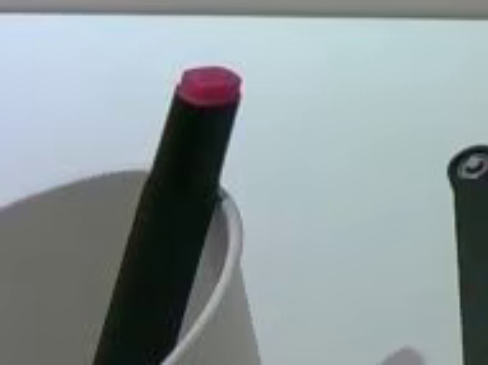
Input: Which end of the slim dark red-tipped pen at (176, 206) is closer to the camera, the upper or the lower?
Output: the upper end
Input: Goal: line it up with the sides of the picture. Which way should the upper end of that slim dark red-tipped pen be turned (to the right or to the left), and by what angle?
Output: turn it to the left by 16 deg
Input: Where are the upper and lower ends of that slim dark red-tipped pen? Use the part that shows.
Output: (215, 67) and (129, 364)
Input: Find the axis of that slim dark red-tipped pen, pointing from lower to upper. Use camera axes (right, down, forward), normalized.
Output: x=0.16, y=-0.92, z=-0.36
